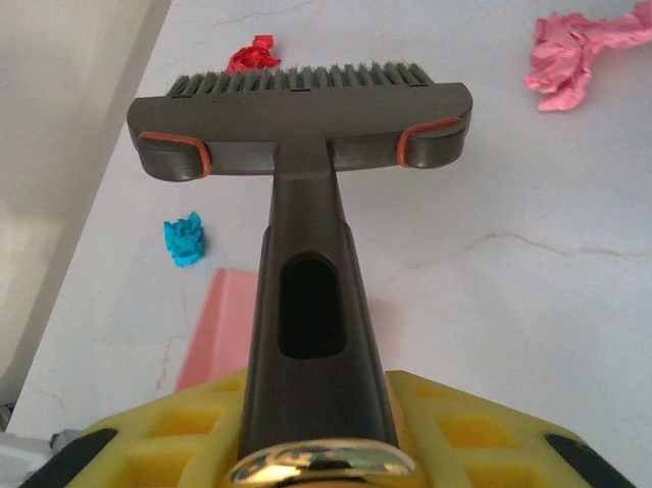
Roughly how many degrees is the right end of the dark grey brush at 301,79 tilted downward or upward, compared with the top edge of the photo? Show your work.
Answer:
Ends: right 433,73; left 166,86
Result: up by 3°
